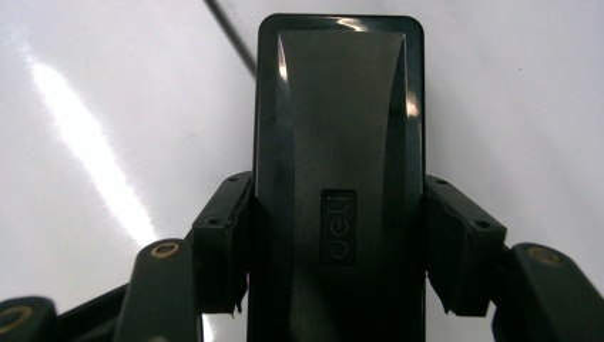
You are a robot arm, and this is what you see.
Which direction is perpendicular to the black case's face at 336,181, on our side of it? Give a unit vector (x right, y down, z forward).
(-0.02, -0.13, -0.99)
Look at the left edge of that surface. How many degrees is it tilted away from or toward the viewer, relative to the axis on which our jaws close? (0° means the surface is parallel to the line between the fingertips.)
away by 2°
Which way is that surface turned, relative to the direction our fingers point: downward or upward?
up
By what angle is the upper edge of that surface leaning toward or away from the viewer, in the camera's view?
away by 5°
